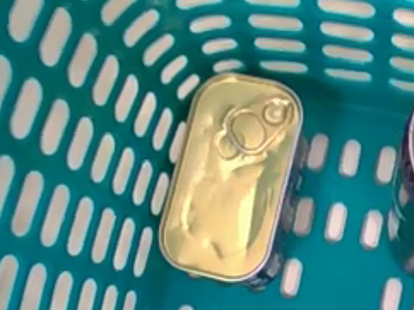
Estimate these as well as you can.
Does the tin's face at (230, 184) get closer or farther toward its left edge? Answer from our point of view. Farther
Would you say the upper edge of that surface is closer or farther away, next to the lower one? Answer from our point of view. Farther away
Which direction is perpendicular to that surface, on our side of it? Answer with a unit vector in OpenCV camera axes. x=-0.24, y=-0.30, z=-0.92
